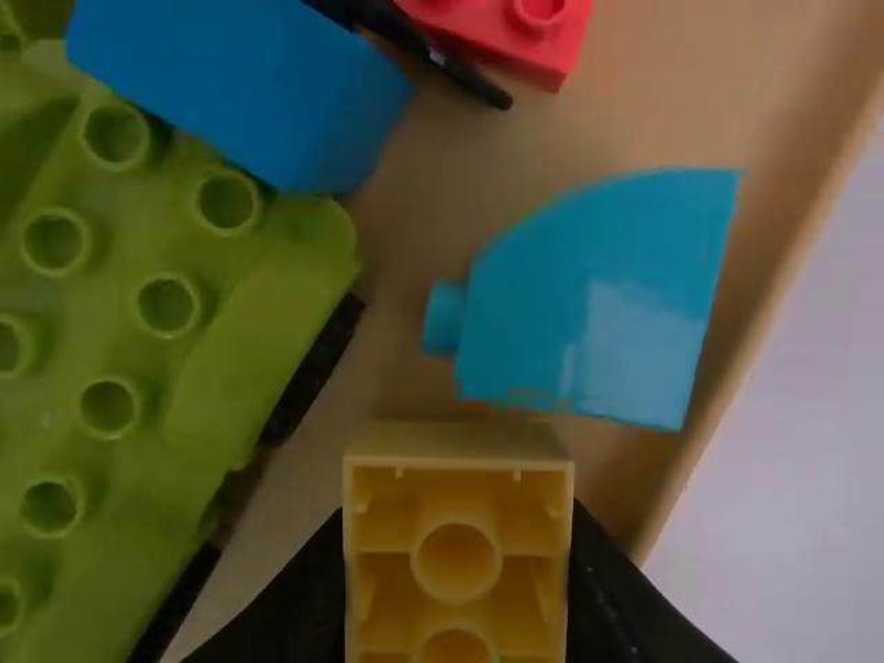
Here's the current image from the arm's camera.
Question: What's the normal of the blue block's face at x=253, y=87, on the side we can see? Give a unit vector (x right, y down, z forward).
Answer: [-0.05, 0.25, -0.97]

